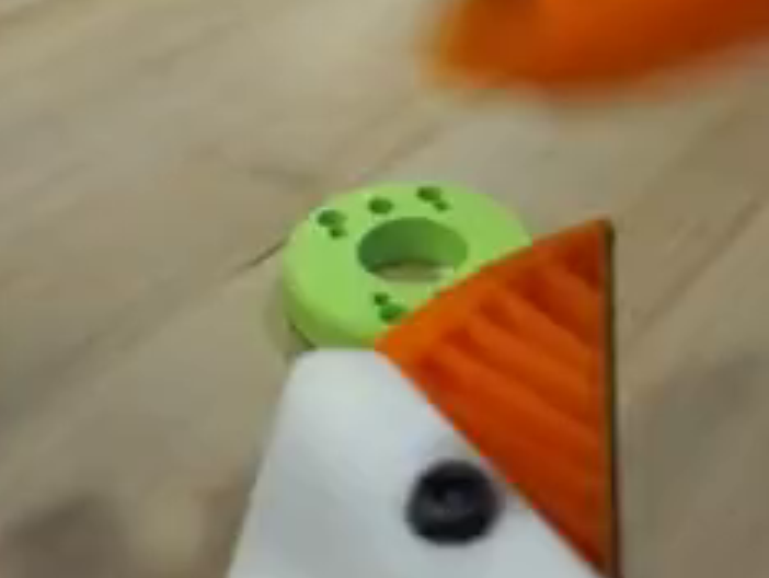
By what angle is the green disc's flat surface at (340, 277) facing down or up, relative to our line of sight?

51 degrees up

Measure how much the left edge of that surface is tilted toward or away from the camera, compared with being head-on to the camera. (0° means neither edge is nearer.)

5 degrees away

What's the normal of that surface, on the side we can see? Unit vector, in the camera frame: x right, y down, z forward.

(-0.04, -0.77, -0.64)

